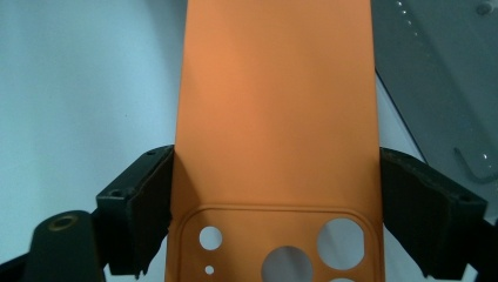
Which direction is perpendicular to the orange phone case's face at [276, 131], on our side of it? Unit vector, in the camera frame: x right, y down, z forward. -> x=-0.03, y=-0.19, z=-0.98
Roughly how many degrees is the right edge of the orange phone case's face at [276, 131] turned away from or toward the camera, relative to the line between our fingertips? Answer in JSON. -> {"direction": "toward", "degrees": 2}
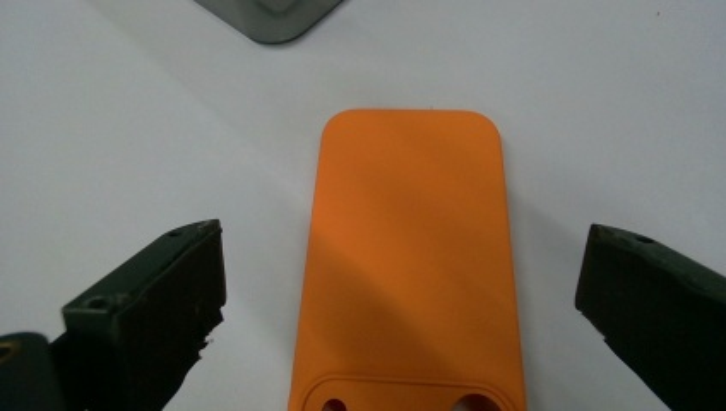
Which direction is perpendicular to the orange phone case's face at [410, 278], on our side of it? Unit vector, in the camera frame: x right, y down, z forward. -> x=-0.08, y=-0.38, z=-0.92
